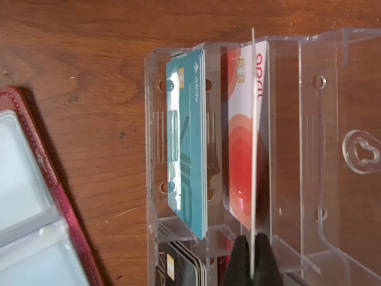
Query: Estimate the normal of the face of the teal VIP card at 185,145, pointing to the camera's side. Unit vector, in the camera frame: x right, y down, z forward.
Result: [-0.91, 0.10, -0.41]
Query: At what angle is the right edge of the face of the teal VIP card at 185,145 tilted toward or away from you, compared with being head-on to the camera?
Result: 67° toward me.
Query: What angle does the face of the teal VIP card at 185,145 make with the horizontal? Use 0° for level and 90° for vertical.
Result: 70°.
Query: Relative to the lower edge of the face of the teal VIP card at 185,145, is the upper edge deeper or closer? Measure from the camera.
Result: Closer.
